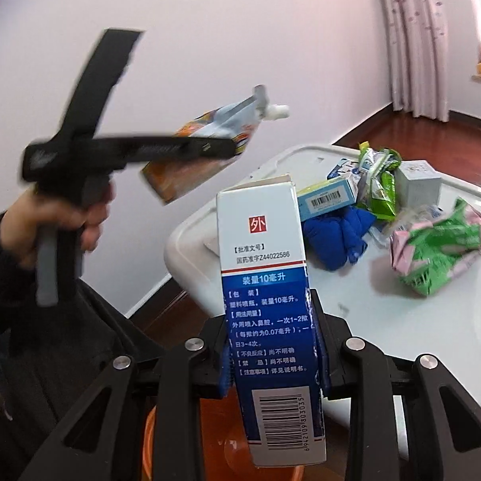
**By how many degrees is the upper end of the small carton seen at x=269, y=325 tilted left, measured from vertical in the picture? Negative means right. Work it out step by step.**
Ends: upper x=248, y=179; lower x=294, y=466
Result: 9

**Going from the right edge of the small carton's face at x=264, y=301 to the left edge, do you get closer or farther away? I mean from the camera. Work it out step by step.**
Normal (right, down, forward): (-0.24, -0.18, -0.95)
Result: farther away

